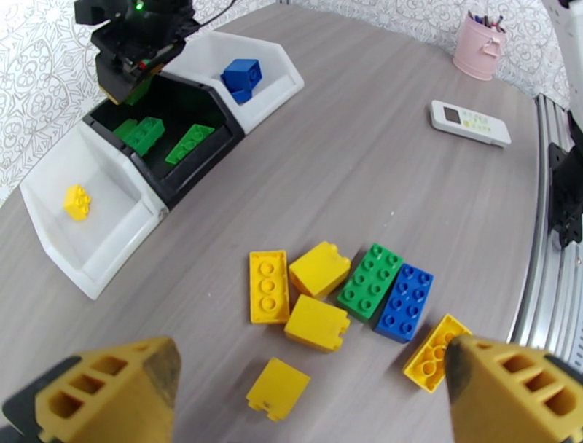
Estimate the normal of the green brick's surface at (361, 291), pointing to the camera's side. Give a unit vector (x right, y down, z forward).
x=-0.04, y=-0.51, z=-0.86
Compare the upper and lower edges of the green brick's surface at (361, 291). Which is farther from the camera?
Upper.
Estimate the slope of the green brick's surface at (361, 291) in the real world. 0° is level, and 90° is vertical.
1 degree.
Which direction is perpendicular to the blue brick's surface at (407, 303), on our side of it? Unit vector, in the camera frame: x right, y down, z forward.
x=-0.04, y=-0.52, z=-0.85
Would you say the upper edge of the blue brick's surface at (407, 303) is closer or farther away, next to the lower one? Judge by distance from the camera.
Farther away.
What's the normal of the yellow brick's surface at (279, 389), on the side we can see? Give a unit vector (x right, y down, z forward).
x=-0.01, y=-0.53, z=-0.85
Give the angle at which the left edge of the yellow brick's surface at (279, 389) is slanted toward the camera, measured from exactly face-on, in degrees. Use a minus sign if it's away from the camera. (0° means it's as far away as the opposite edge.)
-3
